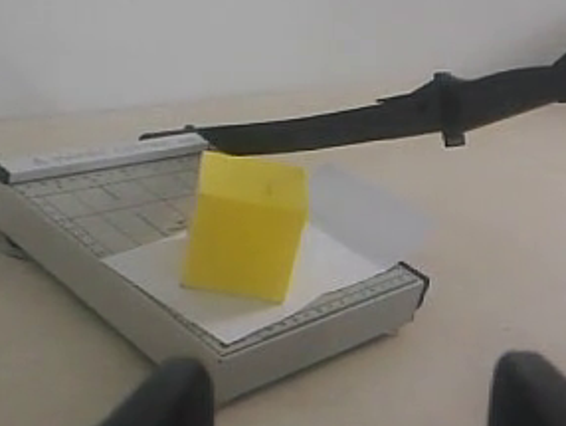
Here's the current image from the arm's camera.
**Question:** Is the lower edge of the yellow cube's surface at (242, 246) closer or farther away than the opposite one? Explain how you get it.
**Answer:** Normal (right, down, forward): [0.03, 0.48, -0.88]
Result: farther away

